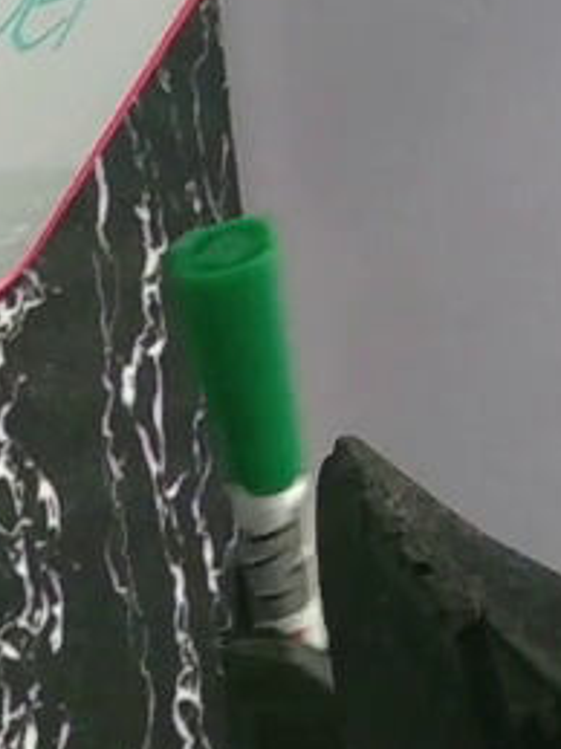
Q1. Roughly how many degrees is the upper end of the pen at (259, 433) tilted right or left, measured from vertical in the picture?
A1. left by 10 degrees

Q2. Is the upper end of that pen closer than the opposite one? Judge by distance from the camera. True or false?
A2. true

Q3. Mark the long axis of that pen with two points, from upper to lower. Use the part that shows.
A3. (223, 221) and (297, 652)

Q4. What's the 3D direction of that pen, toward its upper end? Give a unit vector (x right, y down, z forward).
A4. (-0.10, -0.71, -0.70)

